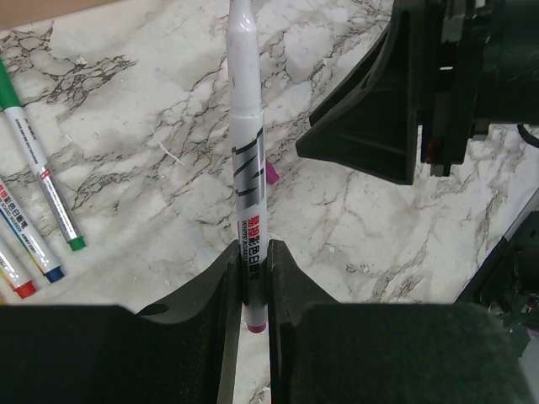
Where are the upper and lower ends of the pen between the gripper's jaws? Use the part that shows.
(242, 0) and (255, 332)
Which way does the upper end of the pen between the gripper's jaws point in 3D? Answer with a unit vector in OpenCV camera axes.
x=0.00, y=-0.84, z=-0.53
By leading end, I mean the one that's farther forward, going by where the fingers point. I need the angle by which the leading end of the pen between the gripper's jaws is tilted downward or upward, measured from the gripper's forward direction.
Upward by 73 deg
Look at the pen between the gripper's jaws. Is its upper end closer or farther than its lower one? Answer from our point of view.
Closer
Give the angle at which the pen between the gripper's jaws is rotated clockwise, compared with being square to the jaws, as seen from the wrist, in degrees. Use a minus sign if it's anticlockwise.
0
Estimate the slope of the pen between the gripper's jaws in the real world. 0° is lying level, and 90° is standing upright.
36 deg
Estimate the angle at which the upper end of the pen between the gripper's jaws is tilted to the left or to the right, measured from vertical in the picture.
To the left by 2 deg
